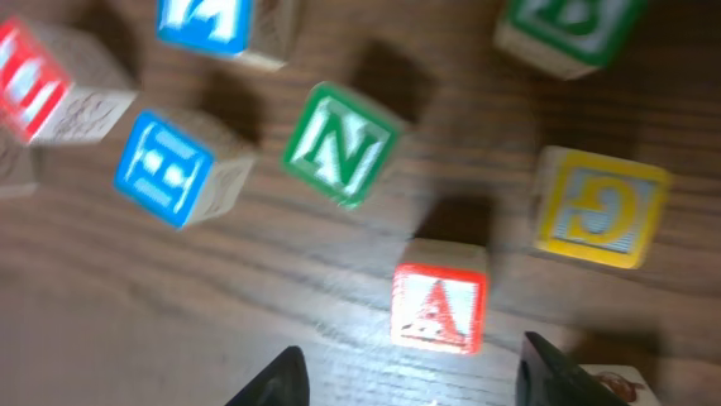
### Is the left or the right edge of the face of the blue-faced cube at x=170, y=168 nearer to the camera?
The right edge

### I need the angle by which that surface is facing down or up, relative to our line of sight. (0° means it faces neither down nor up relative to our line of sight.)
Down by 8 degrees

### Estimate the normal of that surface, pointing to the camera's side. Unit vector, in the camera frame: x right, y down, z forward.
x=-0.26, y=0.17, z=-0.95

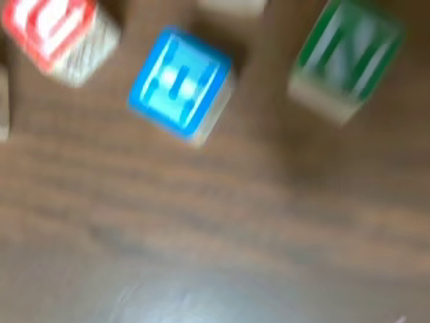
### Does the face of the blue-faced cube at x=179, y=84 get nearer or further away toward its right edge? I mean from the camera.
Nearer

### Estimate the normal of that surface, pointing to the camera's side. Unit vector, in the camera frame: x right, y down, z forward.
x=-0.14, y=-0.07, z=-0.99

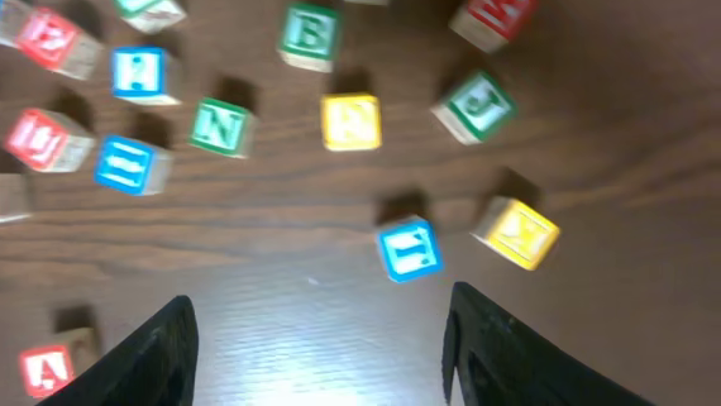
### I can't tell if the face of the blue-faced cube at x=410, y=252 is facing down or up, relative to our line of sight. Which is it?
Down

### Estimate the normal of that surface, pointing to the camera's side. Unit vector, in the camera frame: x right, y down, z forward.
x=0.02, y=0.08, z=-1.00

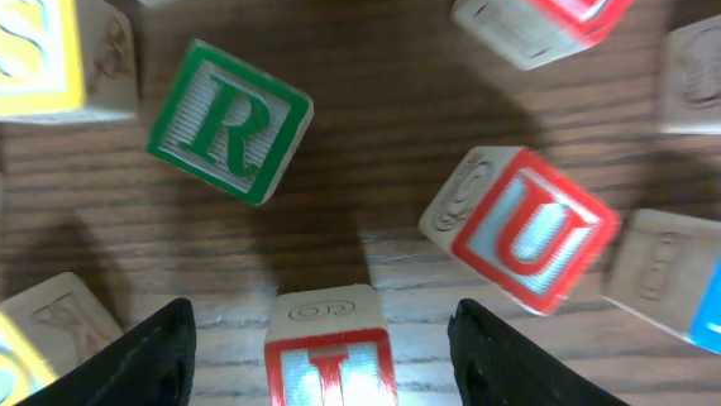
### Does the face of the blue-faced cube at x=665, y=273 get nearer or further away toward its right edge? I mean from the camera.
Nearer

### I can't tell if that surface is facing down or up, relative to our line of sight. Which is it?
Up

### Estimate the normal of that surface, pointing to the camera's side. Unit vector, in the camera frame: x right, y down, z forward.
x=-0.95, y=-0.28, z=-0.14

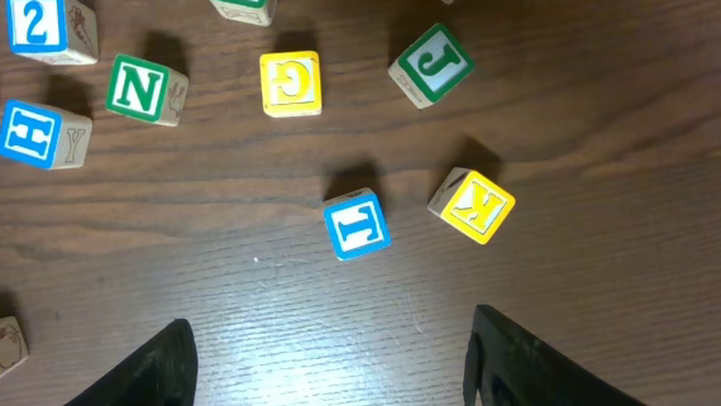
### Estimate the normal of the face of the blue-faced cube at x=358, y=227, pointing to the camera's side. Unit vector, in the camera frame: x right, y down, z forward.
x=0.07, y=0.13, z=-0.99

